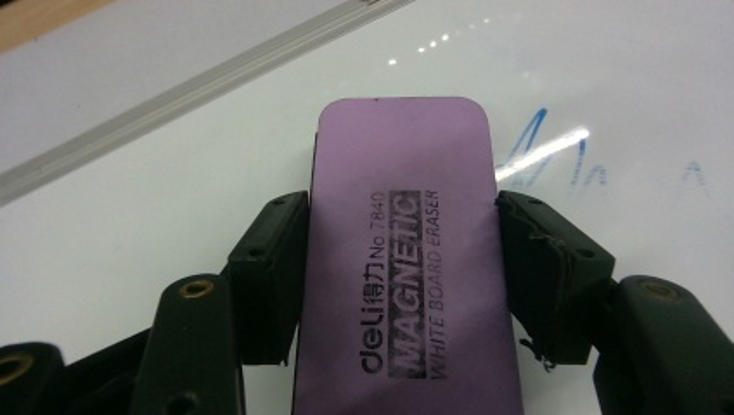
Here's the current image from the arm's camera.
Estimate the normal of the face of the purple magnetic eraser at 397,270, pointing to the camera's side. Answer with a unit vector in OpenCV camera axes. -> [-0.02, -0.42, -0.91]
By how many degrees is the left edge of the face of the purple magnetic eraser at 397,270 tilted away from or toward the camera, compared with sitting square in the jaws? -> 1° away
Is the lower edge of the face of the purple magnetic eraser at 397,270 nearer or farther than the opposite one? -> nearer
